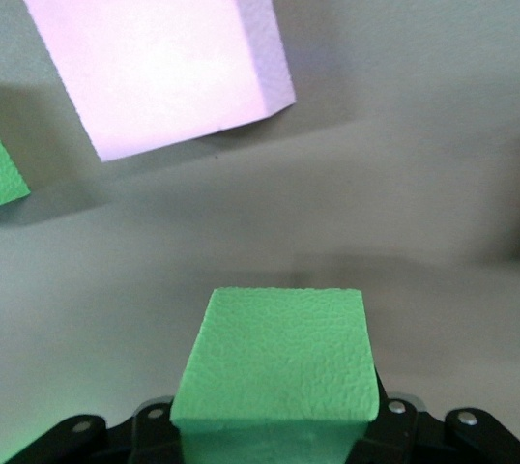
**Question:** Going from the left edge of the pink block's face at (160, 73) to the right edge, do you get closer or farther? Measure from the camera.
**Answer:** closer

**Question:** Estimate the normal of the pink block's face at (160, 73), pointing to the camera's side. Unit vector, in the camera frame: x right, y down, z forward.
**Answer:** x=-0.21, y=0.41, z=-0.89

